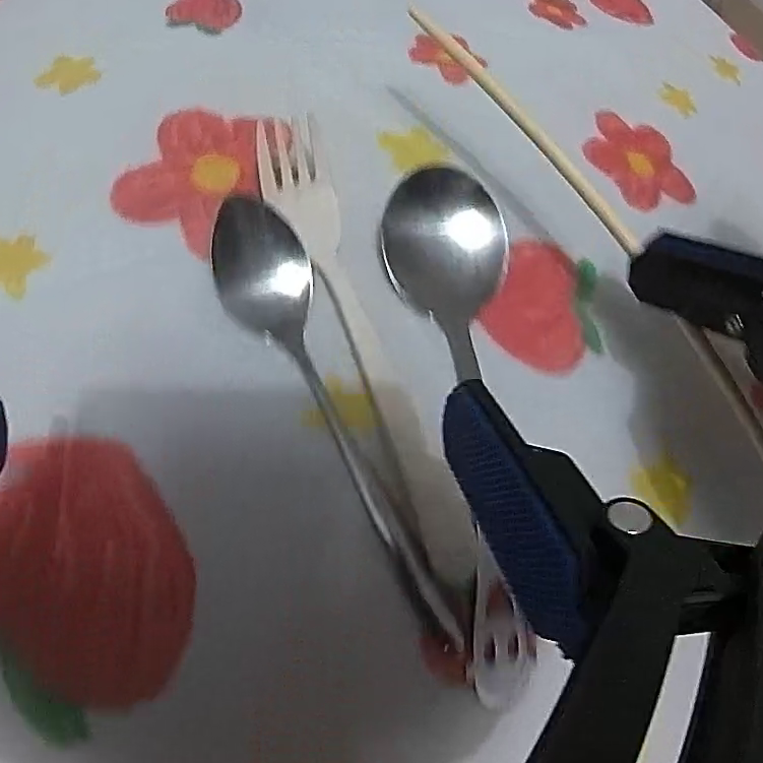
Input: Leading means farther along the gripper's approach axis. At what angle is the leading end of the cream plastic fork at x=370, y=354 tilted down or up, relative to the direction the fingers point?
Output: 38 deg up
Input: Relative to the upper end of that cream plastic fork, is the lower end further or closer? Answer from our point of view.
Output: Closer
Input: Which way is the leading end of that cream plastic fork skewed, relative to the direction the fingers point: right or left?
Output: Left
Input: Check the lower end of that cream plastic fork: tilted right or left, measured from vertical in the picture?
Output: Right
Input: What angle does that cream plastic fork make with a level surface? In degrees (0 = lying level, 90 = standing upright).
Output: 1 deg
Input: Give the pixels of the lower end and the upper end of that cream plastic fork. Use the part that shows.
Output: x=463, y=591 and x=266, y=118
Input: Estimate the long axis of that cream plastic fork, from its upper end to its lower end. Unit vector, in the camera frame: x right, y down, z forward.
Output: (0.37, 0.88, -0.29)
